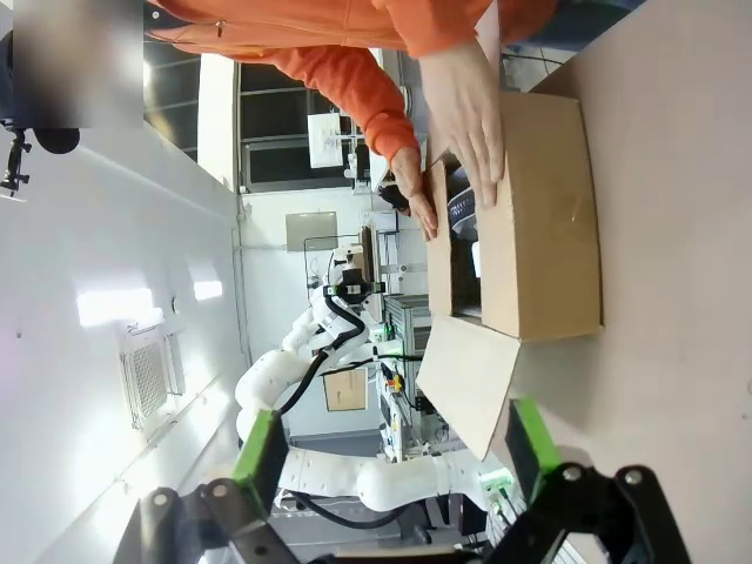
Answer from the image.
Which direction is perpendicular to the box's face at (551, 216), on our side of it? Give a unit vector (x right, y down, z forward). [0.18, 0.00, -0.98]
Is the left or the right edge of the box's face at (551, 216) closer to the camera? the left edge
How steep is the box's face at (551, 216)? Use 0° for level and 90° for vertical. 86 degrees
